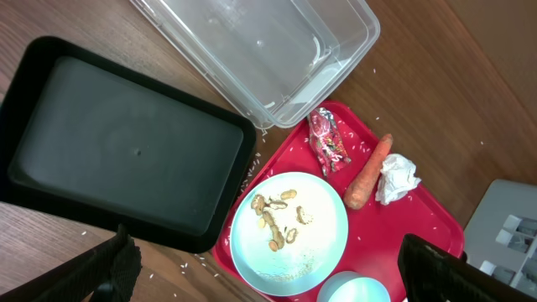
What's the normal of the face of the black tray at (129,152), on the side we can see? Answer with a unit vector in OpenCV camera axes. x=0.27, y=0.04, z=-0.96
